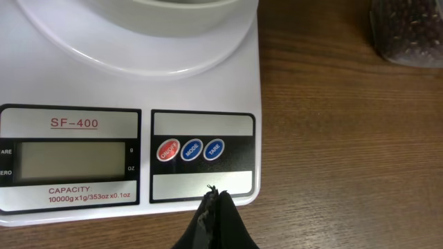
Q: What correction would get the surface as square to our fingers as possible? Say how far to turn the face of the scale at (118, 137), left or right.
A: turn it left by 20 degrees
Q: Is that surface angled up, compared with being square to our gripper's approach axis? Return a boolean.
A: true
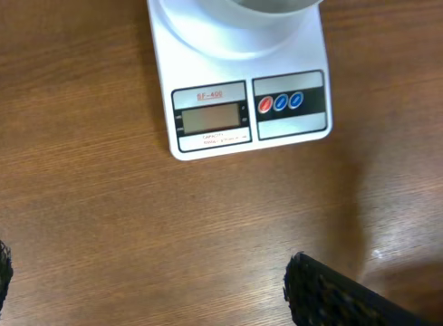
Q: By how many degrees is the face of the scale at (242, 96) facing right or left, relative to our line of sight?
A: right by 22 degrees
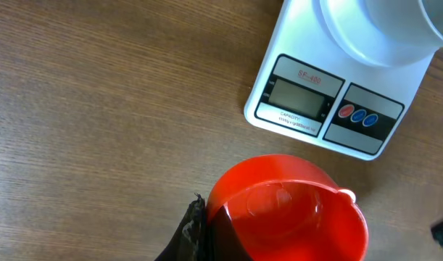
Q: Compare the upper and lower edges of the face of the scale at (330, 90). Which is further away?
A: lower
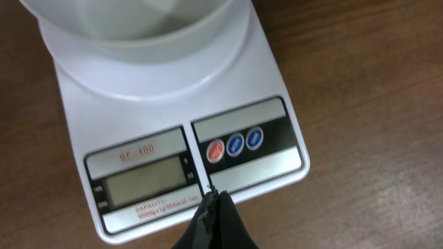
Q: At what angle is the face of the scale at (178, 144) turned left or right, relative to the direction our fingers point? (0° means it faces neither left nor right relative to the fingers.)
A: right by 6 degrees
